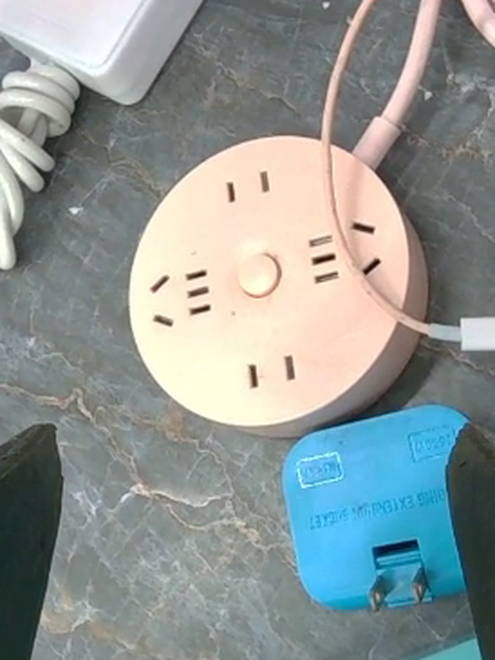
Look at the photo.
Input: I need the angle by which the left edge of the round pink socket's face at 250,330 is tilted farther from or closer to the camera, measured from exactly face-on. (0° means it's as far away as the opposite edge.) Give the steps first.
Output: Normal (right, down, forward): [-0.40, -0.23, -0.89]
Result: 24° farther
